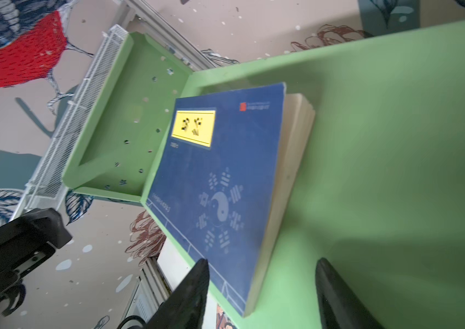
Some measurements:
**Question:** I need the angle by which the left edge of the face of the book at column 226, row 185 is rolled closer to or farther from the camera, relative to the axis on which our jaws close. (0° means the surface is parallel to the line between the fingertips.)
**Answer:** 41° farther

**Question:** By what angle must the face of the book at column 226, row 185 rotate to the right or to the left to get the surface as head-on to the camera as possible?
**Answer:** turn it 52° right

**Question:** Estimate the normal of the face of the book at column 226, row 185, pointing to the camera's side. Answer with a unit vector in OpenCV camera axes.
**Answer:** x=-0.76, y=-0.12, z=-0.63

